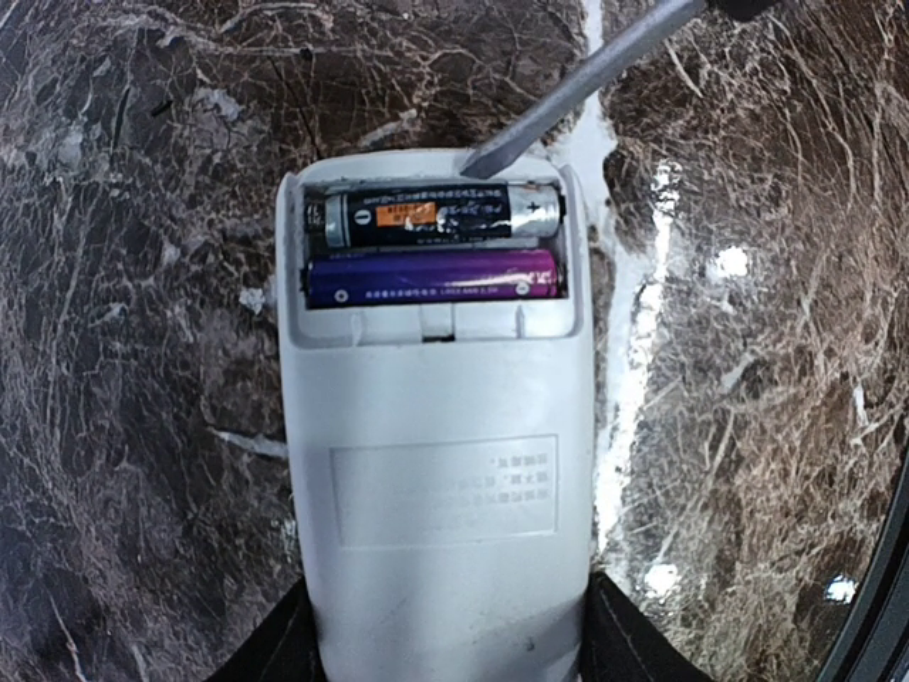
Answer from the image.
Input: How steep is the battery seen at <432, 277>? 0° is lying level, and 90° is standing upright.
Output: 7°.
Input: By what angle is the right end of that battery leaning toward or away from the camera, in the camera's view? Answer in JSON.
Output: {"direction": "away", "degrees": 4}
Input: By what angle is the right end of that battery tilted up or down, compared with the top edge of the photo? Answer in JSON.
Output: {"direction": "up", "degrees": 2}
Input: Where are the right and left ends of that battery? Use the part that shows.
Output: <558, 273> and <305, 283>
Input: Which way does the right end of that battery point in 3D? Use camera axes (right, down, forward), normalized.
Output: [0.99, -0.05, 0.10]
